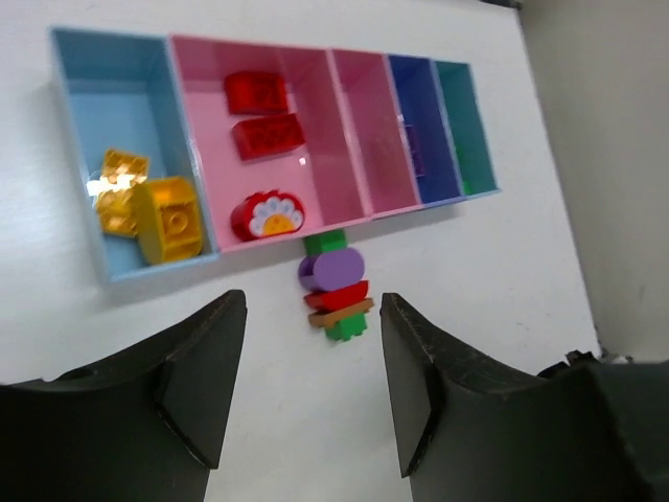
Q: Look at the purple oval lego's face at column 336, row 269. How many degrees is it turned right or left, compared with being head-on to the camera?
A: 35 degrees right
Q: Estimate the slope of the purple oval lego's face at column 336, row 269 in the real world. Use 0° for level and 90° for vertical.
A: 1 degree
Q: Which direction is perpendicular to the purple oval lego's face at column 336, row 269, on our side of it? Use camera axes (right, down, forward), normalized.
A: [0.57, -0.13, -0.81]
